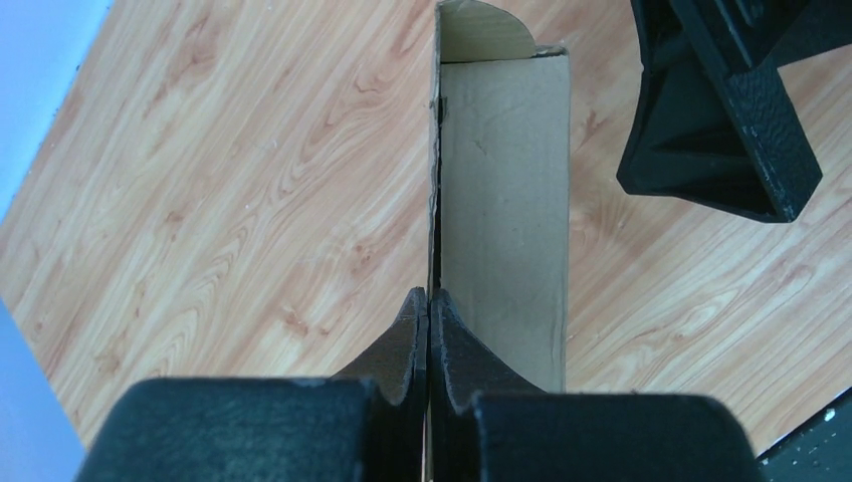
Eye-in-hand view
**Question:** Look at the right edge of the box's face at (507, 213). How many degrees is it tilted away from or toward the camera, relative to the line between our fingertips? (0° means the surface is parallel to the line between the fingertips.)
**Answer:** toward the camera by 7 degrees

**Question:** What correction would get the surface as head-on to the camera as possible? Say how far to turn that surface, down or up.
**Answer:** turn it down by 5 degrees

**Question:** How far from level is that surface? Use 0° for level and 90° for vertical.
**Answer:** 16 degrees

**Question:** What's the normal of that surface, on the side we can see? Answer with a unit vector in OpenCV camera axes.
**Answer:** (-0.13, -0.03, -0.99)

